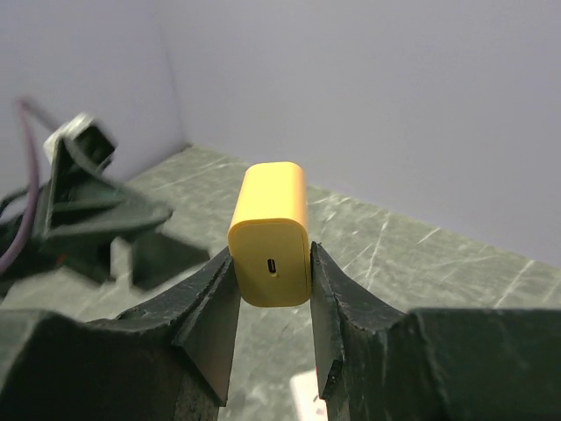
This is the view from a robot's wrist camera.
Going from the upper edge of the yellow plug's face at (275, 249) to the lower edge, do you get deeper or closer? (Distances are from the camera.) Deeper
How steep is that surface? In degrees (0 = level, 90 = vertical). 83 deg
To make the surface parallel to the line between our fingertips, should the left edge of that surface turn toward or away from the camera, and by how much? 0 deg
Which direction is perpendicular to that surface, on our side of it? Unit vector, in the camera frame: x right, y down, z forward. (-0.02, 0.52, -0.85)
